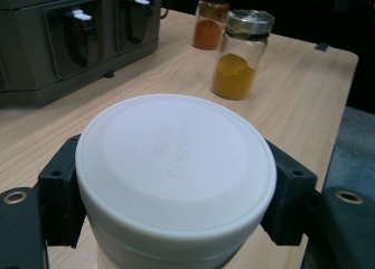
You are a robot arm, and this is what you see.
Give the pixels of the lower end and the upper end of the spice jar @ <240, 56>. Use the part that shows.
<226, 97> and <255, 10>

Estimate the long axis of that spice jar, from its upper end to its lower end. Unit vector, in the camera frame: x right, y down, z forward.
(-0.19, 0.77, 0.61)

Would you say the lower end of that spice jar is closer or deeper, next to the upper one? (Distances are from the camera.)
Deeper.

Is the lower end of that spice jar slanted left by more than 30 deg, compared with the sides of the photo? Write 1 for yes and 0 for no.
0

